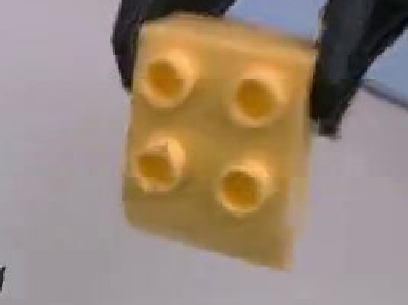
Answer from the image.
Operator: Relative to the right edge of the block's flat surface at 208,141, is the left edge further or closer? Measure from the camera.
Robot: further
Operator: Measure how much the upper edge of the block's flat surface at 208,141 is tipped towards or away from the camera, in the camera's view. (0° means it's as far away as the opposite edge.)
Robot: towards by 23°
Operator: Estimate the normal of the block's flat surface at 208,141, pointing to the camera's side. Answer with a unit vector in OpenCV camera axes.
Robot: x=-0.35, y=0.38, z=-0.86
